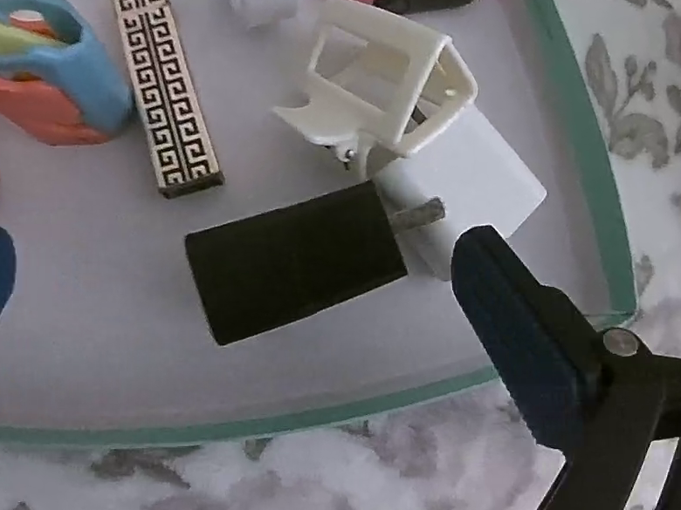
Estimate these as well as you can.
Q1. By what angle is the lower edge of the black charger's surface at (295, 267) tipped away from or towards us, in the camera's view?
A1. 3 degrees away from us

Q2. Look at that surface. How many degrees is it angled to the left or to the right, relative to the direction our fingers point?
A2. 10 degrees to the left

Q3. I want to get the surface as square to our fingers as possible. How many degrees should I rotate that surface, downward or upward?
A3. turn it 33 degrees downward

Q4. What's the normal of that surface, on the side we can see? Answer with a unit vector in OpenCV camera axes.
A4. [0.07, 0.02, -1.00]

